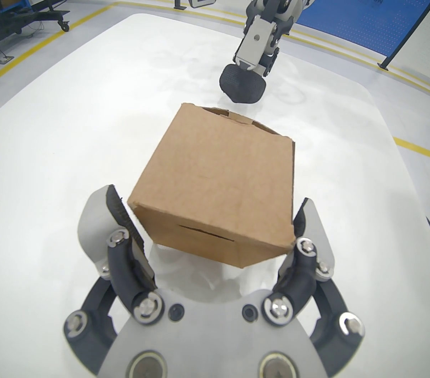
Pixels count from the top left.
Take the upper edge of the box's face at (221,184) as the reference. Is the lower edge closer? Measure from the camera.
yes
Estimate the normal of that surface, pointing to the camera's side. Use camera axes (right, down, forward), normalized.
x=0.16, y=-0.51, z=-0.84
